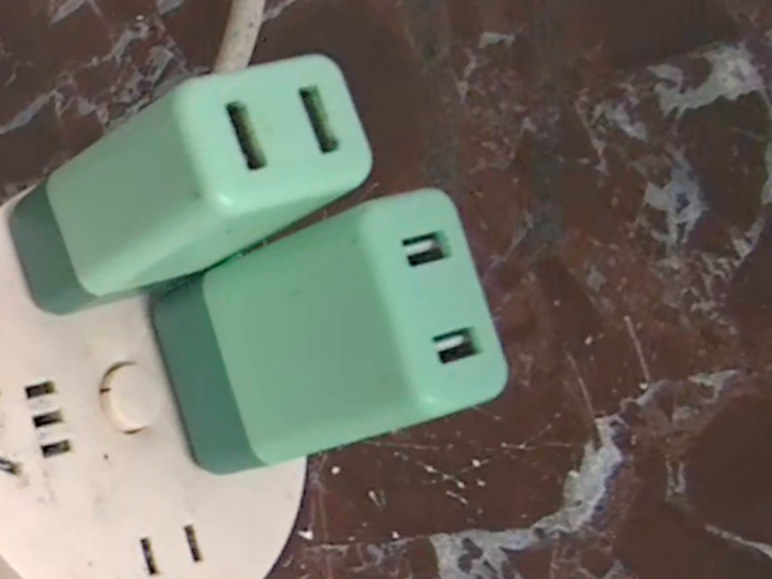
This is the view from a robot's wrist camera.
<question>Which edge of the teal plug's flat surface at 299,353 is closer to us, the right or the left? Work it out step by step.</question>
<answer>Normal (right, down, forward): [-0.43, 0.12, -0.89]
Result: the right edge</answer>
